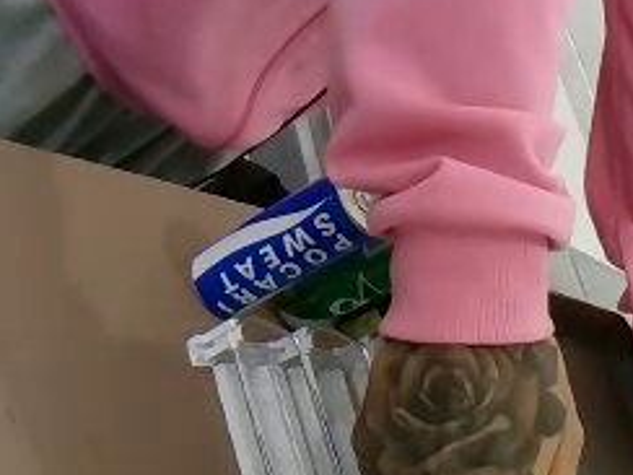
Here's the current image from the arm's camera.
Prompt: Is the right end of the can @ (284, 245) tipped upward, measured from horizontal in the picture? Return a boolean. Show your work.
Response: Ends: right (372, 199); left (198, 294)
Result: True

